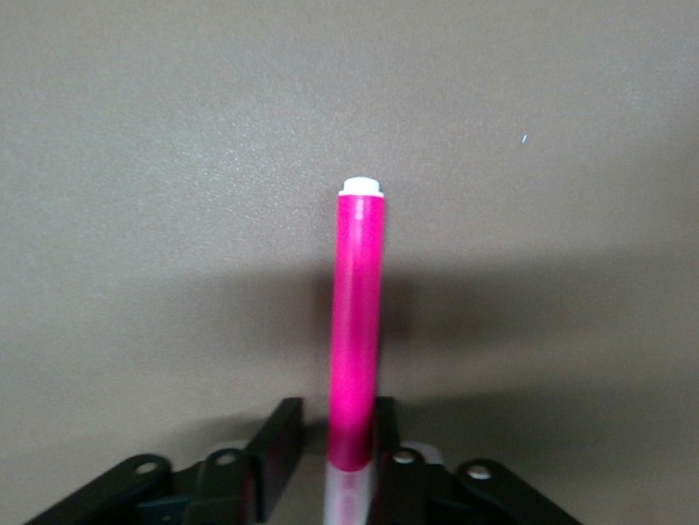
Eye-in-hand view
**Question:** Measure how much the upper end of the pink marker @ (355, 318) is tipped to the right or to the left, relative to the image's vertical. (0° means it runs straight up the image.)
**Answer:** Right by 1°

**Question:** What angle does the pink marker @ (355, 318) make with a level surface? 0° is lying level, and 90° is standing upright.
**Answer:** 2°

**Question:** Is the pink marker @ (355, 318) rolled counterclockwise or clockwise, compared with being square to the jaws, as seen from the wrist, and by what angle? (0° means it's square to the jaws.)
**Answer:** CW by 3°

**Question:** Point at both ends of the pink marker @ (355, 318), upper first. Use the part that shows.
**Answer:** (359, 177) and (351, 470)

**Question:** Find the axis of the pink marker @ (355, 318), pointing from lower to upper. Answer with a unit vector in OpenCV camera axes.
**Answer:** (0.03, -1.00, -0.03)

